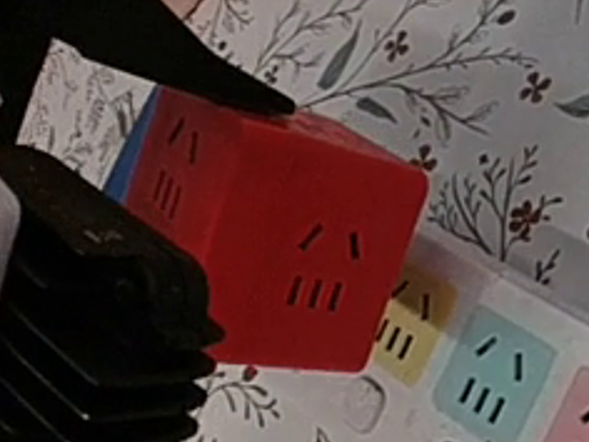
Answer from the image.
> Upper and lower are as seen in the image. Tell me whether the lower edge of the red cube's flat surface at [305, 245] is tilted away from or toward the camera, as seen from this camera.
Away
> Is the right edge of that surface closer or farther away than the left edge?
Farther away
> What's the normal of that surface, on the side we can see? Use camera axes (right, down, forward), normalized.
[0.47, 0.32, -0.82]
